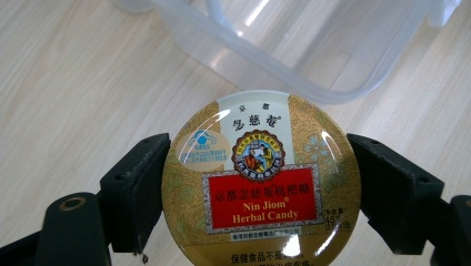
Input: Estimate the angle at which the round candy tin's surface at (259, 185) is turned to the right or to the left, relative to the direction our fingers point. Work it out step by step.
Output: Normal (right, down, forward): x=-0.01, y=-0.06, z=-1.00
Fingers: x=0.00, y=-0.30, z=0.95
Result: to the left by 1 degree
